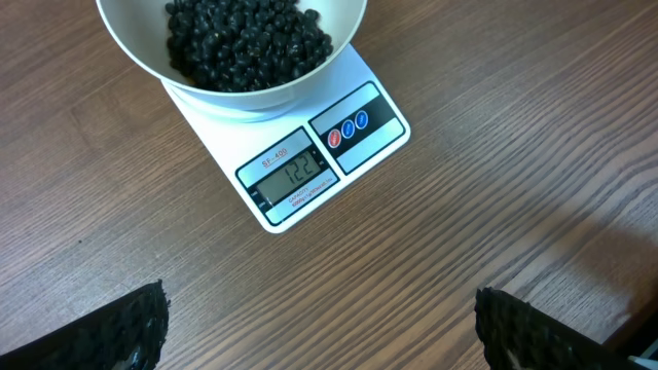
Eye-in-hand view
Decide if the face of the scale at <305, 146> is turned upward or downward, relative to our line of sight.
upward
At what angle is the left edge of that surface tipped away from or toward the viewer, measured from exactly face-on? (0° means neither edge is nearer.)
toward the viewer by 4 deg
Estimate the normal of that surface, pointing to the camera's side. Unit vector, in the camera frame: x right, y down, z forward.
(0.14, -0.08, -0.99)
